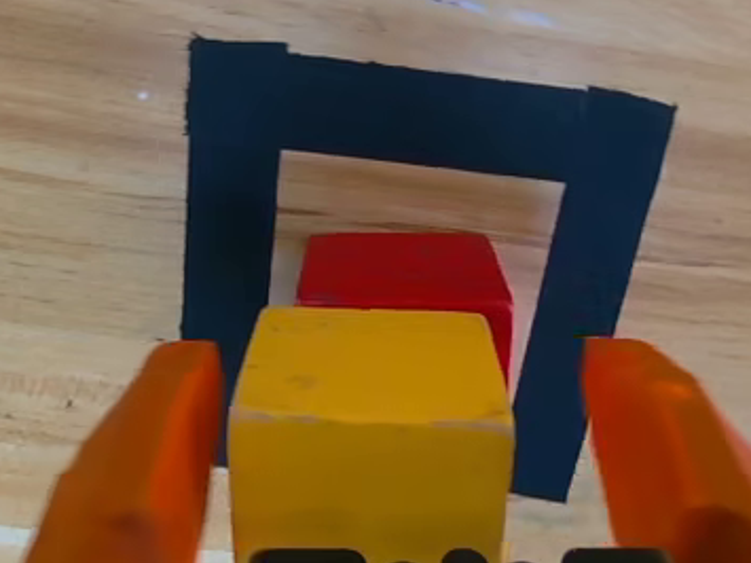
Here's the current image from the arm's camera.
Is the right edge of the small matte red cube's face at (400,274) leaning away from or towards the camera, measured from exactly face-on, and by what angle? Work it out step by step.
Normal (right, down, forward): (-0.01, -0.93, -0.36)
Result: Towards by 1°
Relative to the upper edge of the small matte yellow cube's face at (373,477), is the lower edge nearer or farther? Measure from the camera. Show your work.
Normal (right, down, forward): (0.00, 0.33, -0.94)
Result: Farther
